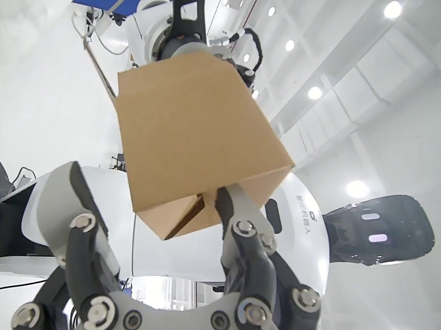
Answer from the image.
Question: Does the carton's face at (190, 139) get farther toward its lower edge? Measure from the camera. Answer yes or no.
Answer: No.

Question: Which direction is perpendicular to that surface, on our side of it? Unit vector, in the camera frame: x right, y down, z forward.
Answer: (0.08, -0.46, -0.89)

